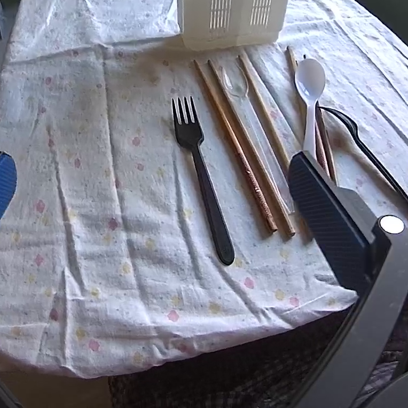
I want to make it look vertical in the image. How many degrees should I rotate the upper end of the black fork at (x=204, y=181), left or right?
Turn it 17 deg right.
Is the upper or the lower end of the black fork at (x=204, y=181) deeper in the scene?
The upper end.
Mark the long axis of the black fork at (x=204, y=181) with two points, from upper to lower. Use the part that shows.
(x=178, y=98) and (x=229, y=264)
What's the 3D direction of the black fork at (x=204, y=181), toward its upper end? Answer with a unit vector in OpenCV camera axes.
(-0.26, -0.88, 0.40)
